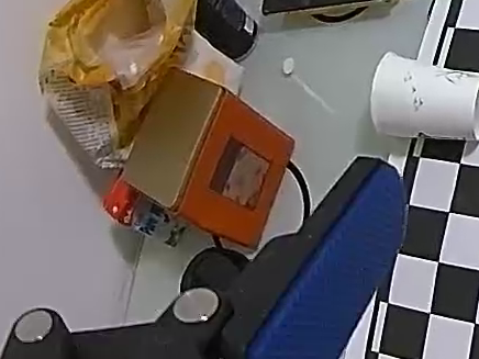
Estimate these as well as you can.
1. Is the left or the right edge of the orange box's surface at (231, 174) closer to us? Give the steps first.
Normal (right, down, forward): (0.70, 0.28, -0.66)
Result: The left edge.
